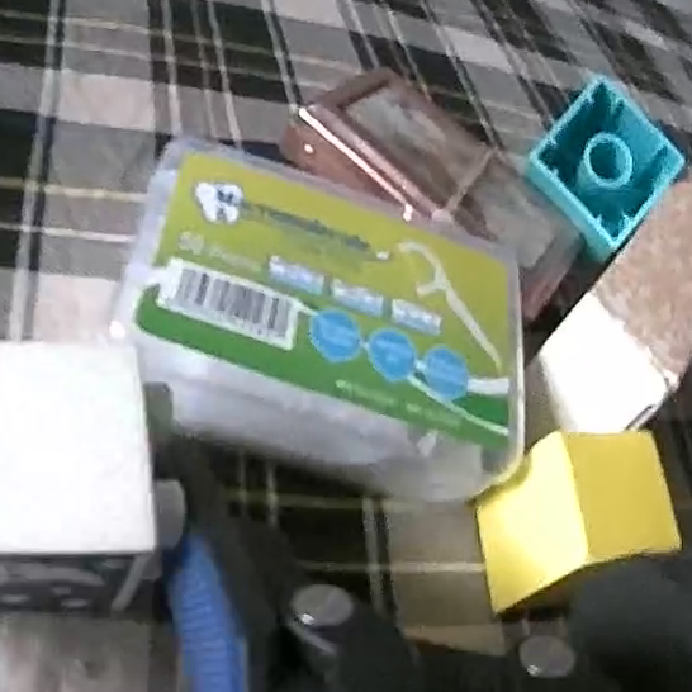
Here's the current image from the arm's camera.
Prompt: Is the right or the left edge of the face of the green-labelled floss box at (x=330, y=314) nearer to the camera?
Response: Left.

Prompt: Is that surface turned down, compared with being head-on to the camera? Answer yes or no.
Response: No.

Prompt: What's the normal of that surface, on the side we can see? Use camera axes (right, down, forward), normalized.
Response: x=0.41, y=-0.50, z=-0.77

